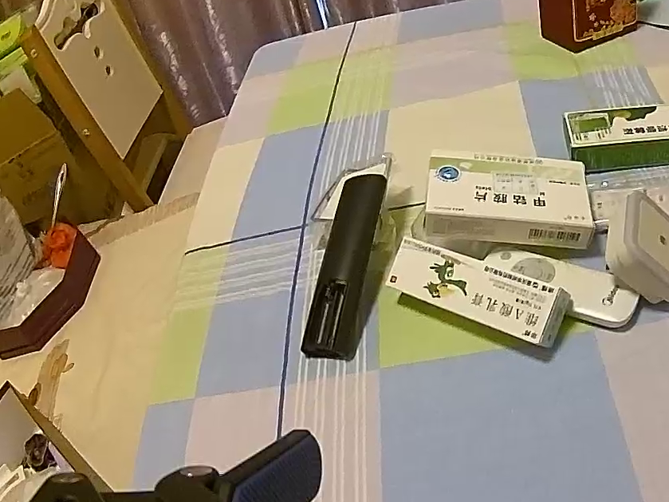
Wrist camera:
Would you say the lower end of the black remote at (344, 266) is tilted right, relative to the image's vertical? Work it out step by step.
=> Ends: lower (325, 362); upper (366, 170)
Result: No
